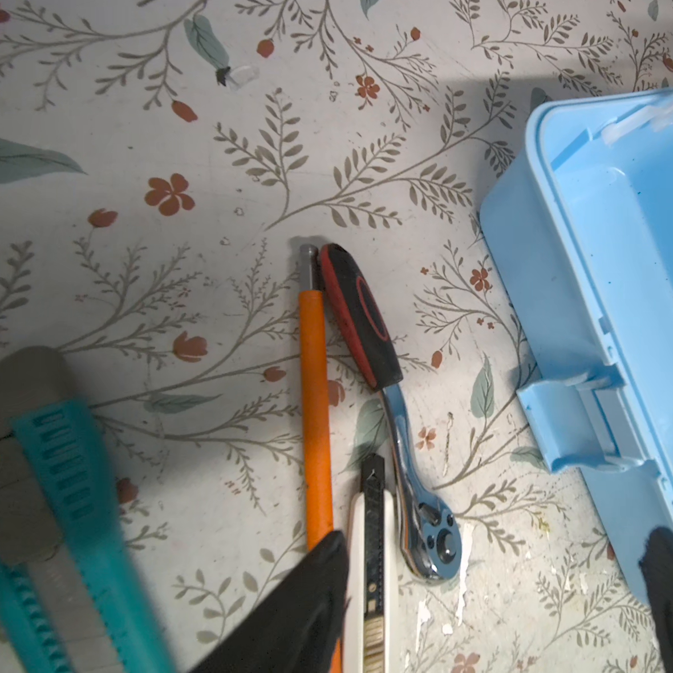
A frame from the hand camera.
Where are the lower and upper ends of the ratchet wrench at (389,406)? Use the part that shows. (444,582) and (339,242)
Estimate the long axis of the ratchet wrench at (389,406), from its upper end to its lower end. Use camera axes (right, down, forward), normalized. [0.29, 0.95, -0.08]
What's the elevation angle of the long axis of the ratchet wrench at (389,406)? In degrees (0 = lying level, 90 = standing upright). 3°.
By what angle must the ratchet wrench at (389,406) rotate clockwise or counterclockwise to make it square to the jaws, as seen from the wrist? Turn it 19° clockwise.
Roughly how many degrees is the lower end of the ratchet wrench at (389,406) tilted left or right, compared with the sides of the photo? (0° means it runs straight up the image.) 17° right.
